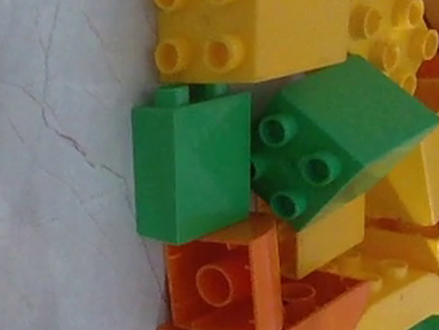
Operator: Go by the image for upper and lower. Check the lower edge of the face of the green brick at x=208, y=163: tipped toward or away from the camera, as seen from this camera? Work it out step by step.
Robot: Normal (right, down, forward): x=0.76, y=0.12, z=-0.64
Result: Away.
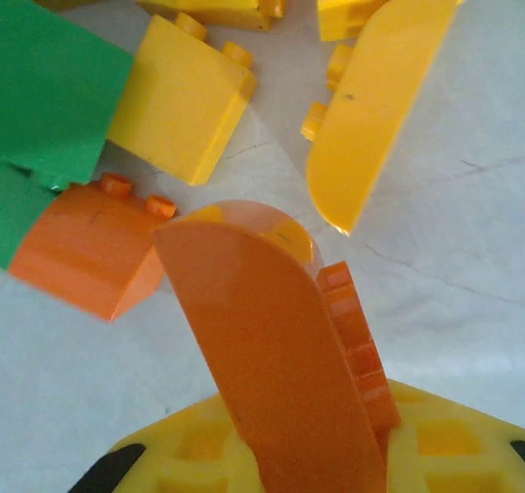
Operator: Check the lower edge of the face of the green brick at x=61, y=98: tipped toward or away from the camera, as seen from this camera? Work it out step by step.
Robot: Normal (right, down, forward): x=0.46, y=0.43, z=-0.78
Result: Away.
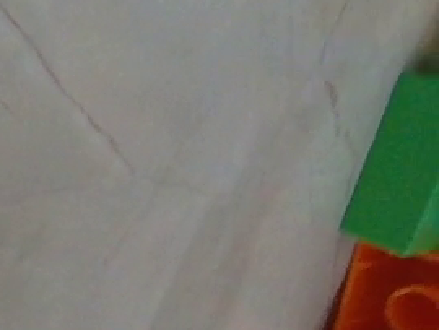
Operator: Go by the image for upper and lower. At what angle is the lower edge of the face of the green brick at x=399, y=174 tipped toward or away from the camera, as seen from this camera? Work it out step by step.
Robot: Normal (right, down, forward): x=-0.59, y=0.04, z=-0.81
Result: Away by 3°.
